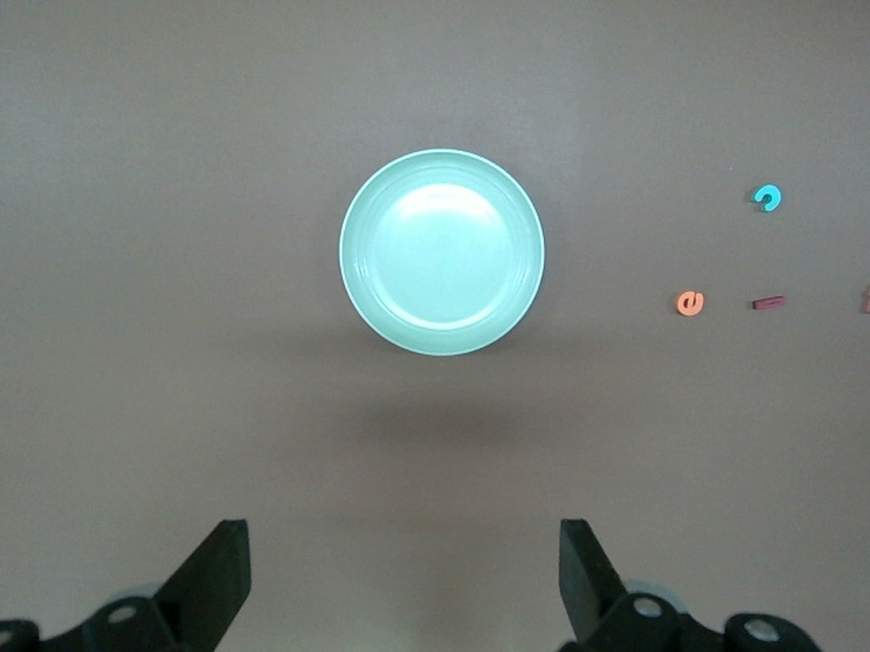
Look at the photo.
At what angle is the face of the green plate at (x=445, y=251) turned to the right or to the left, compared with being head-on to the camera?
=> Left by 1 degree
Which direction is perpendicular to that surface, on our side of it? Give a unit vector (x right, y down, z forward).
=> (-0.03, 0.19, -0.98)
